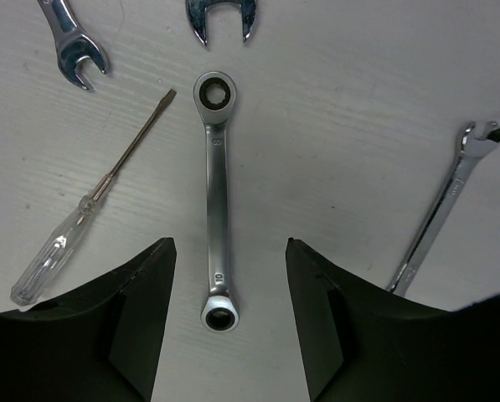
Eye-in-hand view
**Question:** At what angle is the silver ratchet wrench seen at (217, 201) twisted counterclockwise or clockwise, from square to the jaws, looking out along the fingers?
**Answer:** 0°

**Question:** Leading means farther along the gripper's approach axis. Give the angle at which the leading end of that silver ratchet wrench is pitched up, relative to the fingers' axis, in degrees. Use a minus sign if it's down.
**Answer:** 61

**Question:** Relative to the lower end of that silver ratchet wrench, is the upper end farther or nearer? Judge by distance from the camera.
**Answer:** Nearer

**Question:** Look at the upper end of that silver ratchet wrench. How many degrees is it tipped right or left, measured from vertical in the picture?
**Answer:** 1° left

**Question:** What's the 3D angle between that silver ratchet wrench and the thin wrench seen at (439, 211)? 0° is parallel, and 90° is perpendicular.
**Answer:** 16°

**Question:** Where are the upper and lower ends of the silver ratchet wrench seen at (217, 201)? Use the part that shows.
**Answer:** (214, 71) and (220, 331)

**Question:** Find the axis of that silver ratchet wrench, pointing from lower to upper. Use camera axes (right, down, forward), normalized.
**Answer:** (0.01, -0.94, -0.35)

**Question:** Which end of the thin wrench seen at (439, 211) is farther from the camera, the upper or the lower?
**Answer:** Lower

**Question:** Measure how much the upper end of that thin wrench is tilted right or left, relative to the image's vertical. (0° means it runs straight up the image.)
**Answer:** 28° right

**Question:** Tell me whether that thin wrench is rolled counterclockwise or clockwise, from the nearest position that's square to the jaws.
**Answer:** Clockwise

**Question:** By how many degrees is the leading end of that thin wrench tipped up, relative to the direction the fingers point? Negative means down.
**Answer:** 61

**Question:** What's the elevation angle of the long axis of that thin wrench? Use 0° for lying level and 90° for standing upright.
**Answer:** 0°

